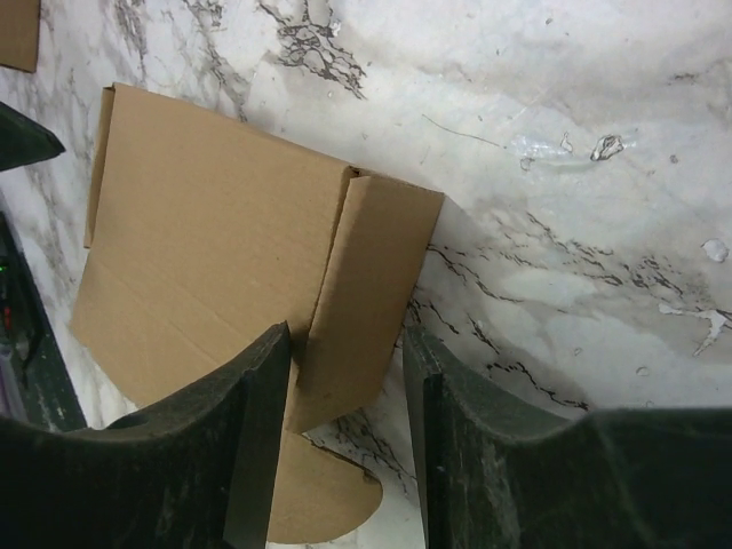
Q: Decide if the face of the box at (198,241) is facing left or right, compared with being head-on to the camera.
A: Left.
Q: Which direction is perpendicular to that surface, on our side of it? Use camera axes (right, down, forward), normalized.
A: [-0.61, 0.02, -0.79]
